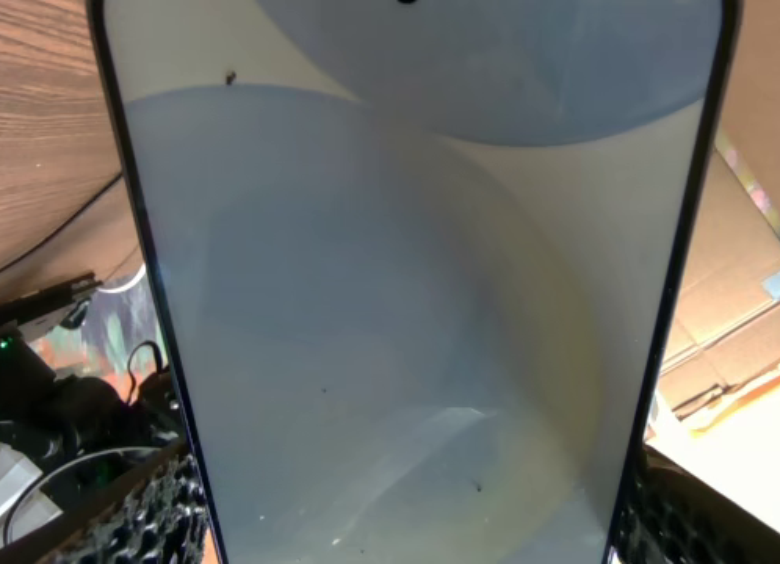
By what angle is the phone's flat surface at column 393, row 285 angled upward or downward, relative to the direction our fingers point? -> 2° up
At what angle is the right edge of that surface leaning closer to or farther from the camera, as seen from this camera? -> 4° closer
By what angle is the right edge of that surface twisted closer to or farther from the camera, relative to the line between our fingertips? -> 0°
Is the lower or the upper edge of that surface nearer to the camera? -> upper
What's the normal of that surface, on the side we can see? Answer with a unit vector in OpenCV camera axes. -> x=-0.07, y=0.40, z=-0.91
